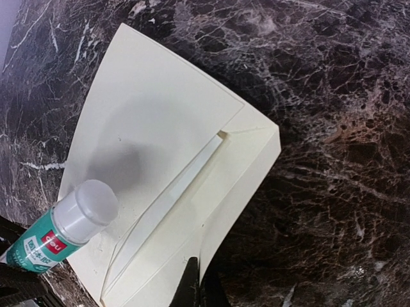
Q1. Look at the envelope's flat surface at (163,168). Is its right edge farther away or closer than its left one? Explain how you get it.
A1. Normal (right, down, forward): (-0.46, 0.03, -0.89)
Result: closer

